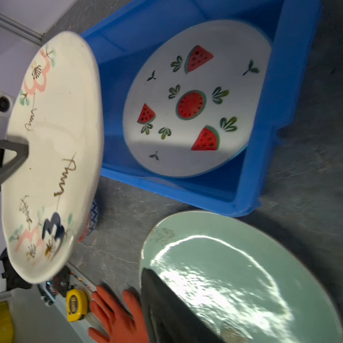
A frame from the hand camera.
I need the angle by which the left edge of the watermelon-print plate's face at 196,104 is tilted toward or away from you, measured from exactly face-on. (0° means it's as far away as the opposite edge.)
Away from me by 26 degrees.
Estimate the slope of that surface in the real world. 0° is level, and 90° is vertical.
2 degrees.
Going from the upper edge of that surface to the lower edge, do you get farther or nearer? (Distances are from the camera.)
Nearer.
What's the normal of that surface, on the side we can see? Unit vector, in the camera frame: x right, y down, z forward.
(-0.48, -0.07, -0.87)
